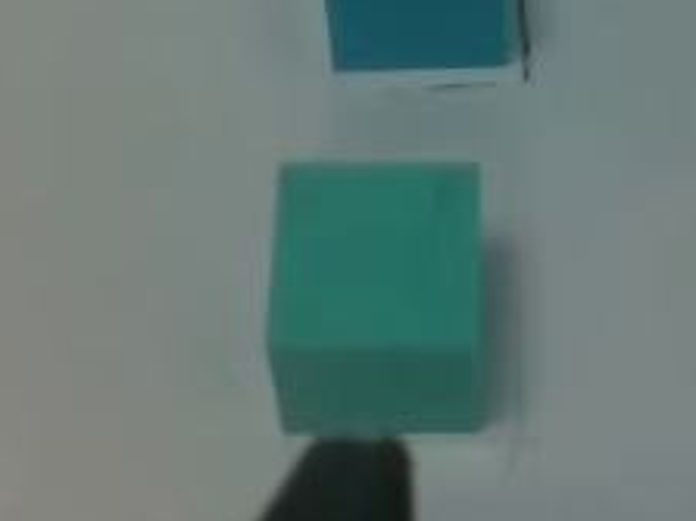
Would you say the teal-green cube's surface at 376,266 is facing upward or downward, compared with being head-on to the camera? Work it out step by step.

Normal (right, down, forward): [-0.03, -0.47, -0.88]
Result: up

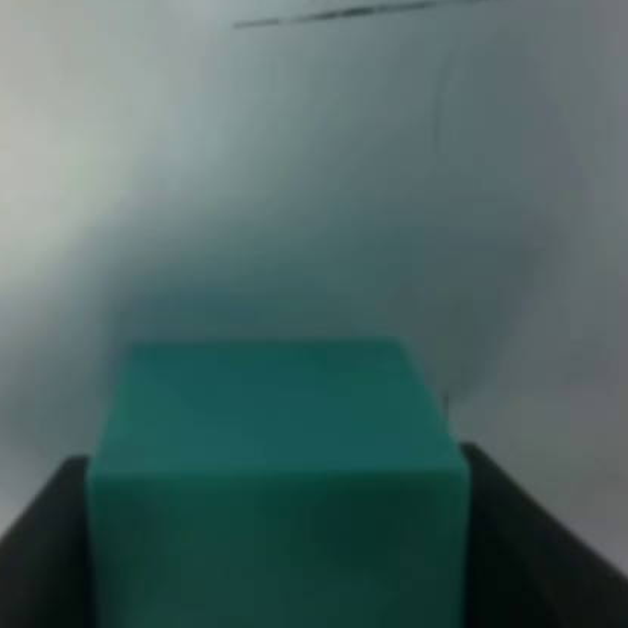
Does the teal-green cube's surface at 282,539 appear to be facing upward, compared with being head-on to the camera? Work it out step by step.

Normal (right, down, forward): [0.12, 0.26, -0.96]
Result: no

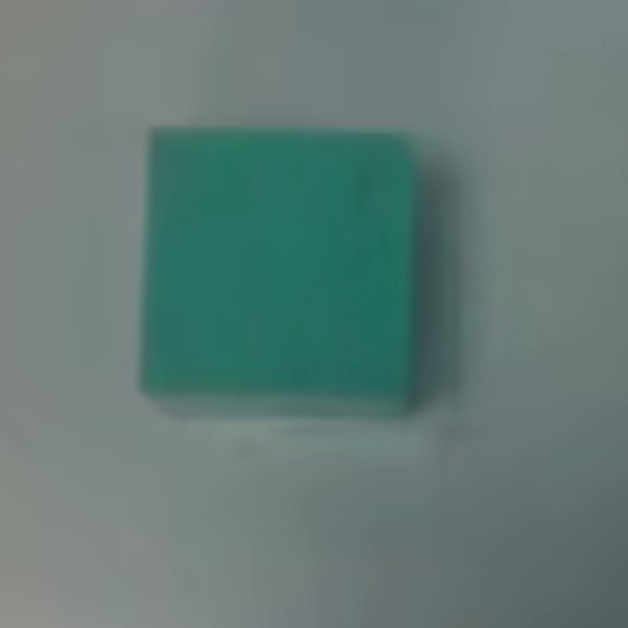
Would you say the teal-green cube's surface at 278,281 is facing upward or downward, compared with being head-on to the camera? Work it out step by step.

Normal (right, down, forward): [0.01, -0.16, -0.99]
Result: up

